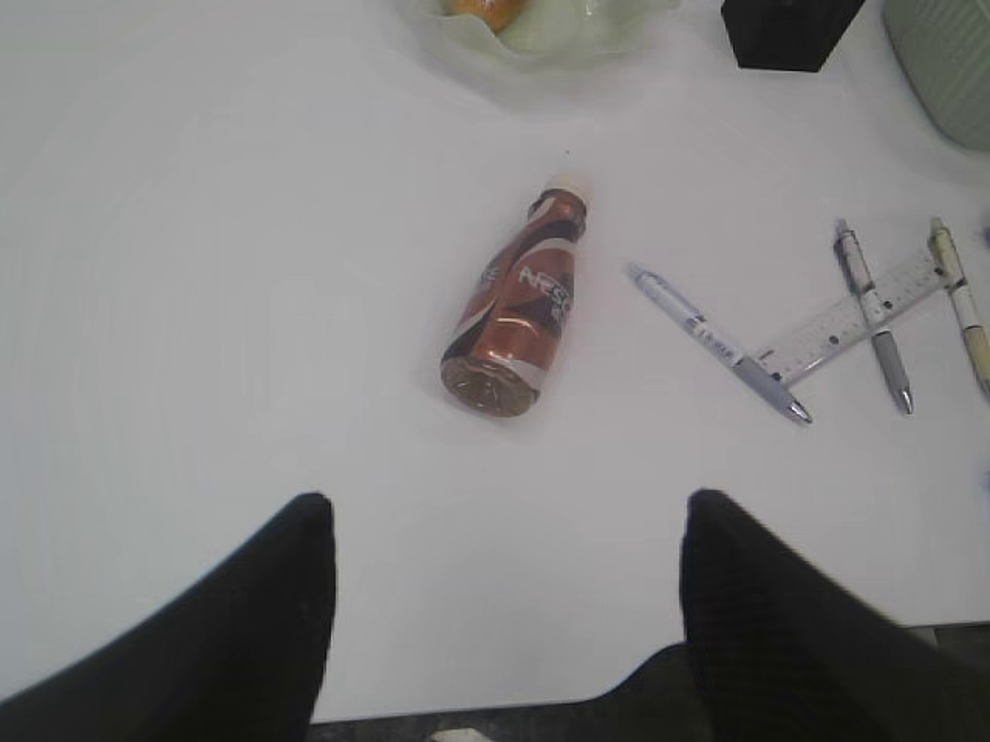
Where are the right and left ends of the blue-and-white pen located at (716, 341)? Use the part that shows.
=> (808, 423) and (630, 265)
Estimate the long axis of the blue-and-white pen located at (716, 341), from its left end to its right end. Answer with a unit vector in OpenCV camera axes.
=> (0.69, 0.69, -0.22)
